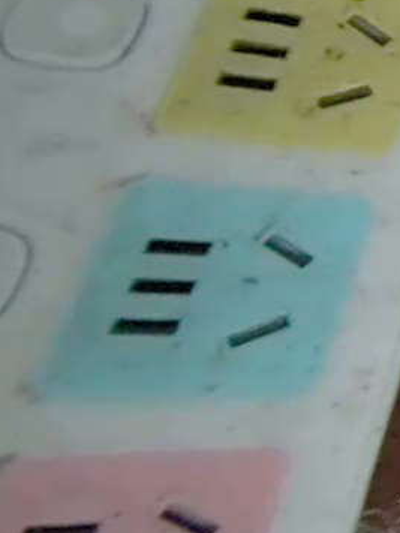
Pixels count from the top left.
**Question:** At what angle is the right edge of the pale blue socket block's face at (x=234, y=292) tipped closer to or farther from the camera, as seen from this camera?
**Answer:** 2° farther from the camera

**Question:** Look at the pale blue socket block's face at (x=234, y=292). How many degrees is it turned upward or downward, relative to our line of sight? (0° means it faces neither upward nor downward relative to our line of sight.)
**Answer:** 10° upward

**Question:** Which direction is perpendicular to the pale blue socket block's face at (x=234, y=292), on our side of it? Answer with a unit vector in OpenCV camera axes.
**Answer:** [0.03, -0.19, -0.98]

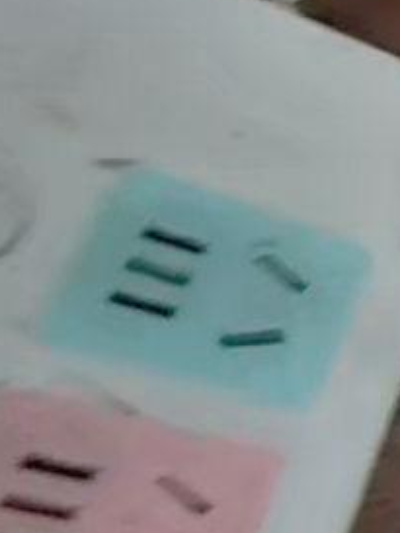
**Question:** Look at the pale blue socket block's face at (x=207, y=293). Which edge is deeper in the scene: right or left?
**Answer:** the right edge

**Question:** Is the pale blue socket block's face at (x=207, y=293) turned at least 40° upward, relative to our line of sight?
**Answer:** no

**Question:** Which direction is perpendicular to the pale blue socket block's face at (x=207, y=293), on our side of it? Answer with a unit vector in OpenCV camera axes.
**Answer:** [0.25, -0.45, -0.86]

